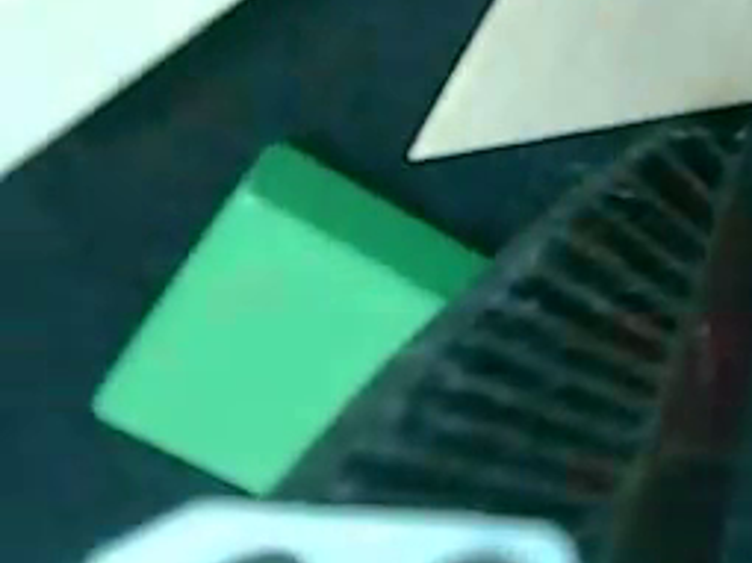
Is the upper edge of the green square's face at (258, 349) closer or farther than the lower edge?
closer
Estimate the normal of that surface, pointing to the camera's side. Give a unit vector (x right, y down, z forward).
x=-0.34, y=0.65, z=-0.68
